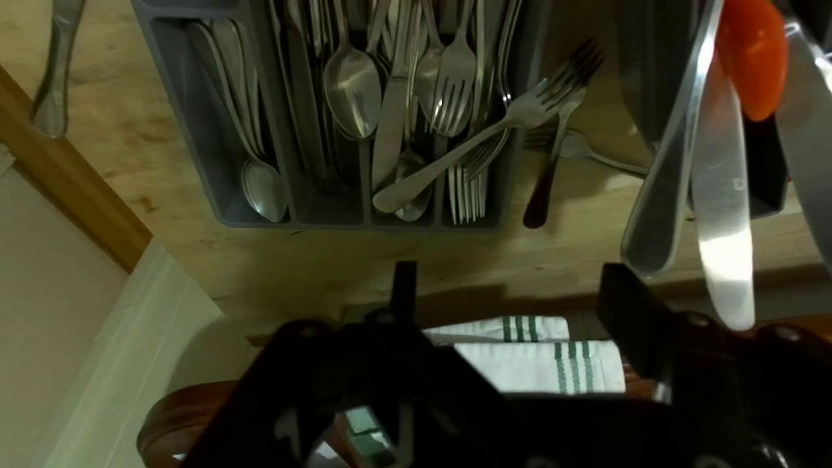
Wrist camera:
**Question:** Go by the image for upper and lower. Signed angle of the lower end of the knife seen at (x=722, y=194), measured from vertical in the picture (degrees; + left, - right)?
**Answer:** -3

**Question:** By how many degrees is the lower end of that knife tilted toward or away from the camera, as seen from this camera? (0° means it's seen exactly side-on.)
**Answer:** 1° away

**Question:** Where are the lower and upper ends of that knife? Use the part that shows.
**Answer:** (x=728, y=330) and (x=715, y=54)

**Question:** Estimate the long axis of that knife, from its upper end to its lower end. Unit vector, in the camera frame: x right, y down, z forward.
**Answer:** (0.08, 1.00, 0.05)

